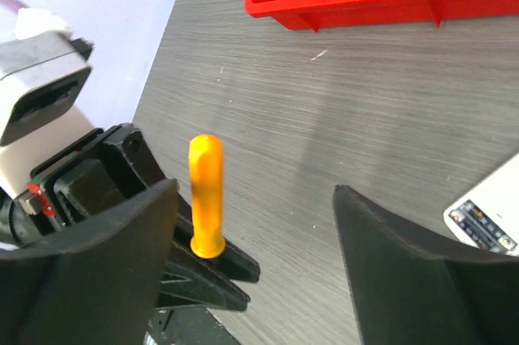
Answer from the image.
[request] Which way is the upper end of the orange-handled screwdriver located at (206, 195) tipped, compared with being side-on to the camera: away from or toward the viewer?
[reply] toward the viewer
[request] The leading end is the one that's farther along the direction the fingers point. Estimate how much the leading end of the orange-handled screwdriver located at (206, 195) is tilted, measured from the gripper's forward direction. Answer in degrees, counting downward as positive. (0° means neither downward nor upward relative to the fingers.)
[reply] -72
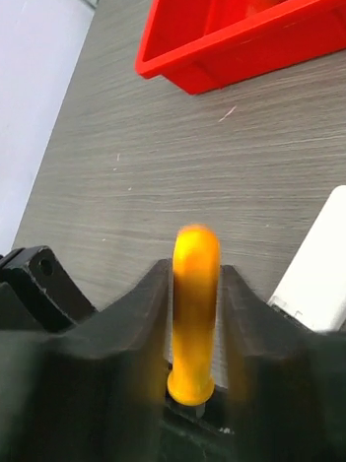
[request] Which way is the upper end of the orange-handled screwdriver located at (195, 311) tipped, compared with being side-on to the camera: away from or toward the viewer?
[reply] toward the viewer
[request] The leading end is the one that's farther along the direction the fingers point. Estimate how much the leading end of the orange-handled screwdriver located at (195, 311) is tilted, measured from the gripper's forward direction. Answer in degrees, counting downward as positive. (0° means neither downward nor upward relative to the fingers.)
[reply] -66
